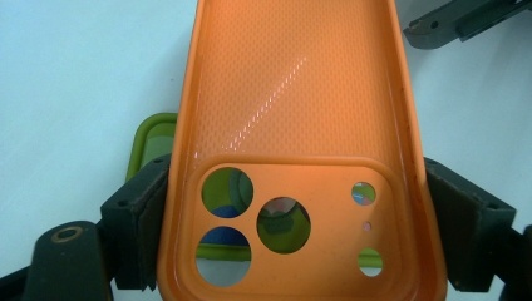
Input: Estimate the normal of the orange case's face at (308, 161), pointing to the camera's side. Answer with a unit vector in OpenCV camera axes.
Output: (-0.01, -0.35, -0.94)
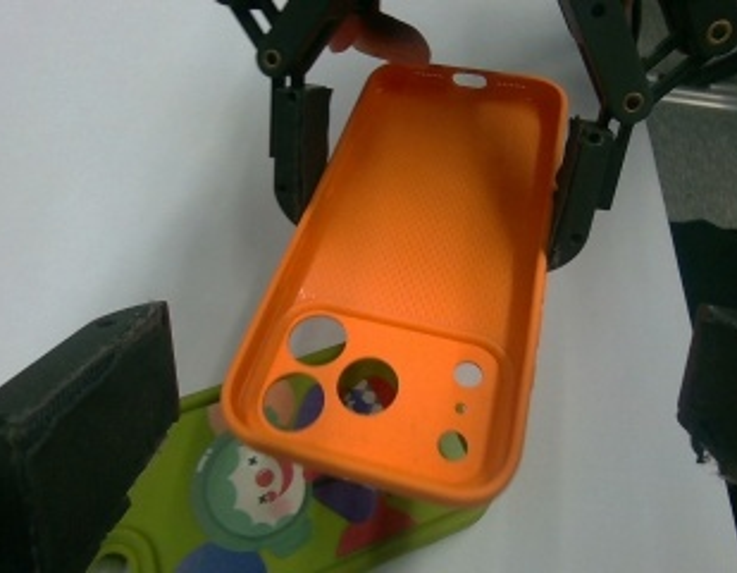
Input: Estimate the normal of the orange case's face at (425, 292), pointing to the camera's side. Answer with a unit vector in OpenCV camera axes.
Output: (-0.08, -0.51, -0.86)
